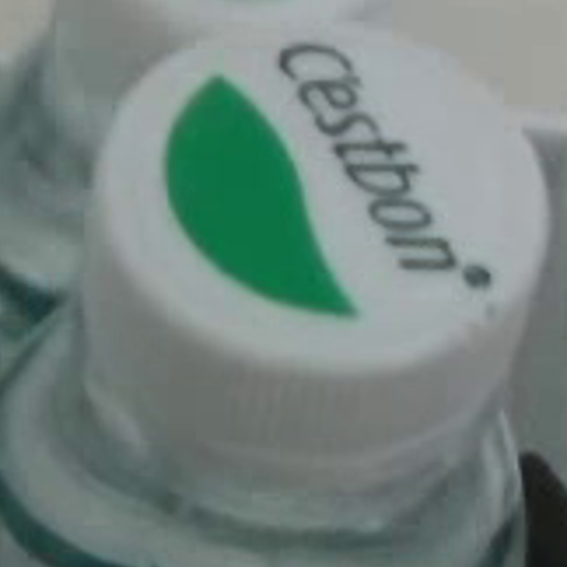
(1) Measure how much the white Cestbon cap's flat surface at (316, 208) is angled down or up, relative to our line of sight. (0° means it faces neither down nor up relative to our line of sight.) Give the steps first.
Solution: Normal (right, down, forward): (0.10, -0.61, -0.79)
Result: Up by 40 degrees.
